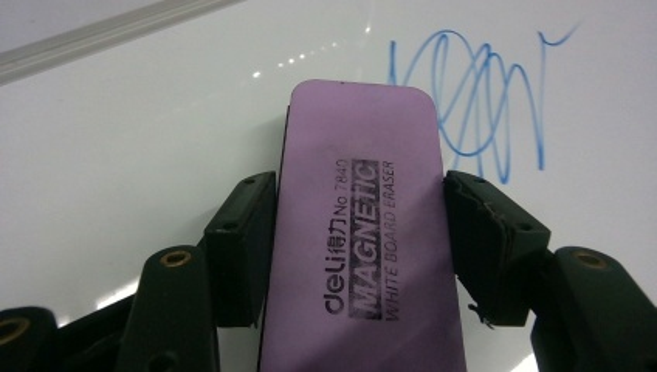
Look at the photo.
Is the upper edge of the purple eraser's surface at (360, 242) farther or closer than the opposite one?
Farther
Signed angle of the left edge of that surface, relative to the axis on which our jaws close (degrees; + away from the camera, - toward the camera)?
-2
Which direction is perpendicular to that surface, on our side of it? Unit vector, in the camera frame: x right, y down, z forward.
[0.04, -0.45, -0.89]
